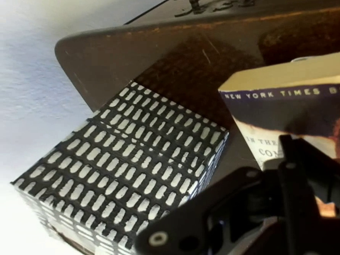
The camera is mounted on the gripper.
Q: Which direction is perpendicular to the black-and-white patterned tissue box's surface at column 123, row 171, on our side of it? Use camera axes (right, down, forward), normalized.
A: [0.05, -0.55, -0.83]
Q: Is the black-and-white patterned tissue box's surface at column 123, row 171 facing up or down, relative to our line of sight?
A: up
